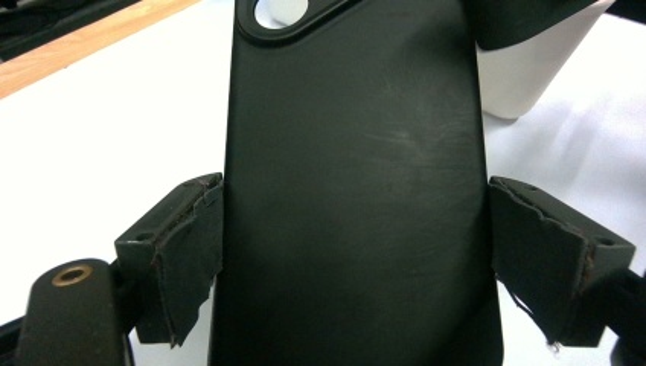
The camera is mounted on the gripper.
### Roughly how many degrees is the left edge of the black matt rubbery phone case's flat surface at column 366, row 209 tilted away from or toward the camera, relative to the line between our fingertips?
Toward by 1 degree.

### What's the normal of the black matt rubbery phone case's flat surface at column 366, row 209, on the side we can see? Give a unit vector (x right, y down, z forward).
x=0.02, y=-0.17, z=-0.99

